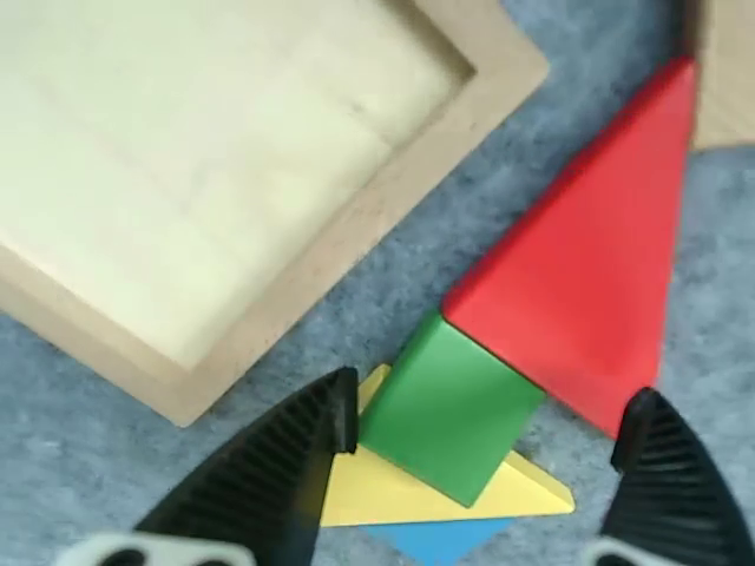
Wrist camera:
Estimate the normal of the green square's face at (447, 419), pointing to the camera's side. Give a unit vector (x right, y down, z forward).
[0.05, 0.22, -0.97]
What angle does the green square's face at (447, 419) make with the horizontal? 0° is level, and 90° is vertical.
15 deg
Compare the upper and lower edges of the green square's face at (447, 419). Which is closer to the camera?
the upper edge
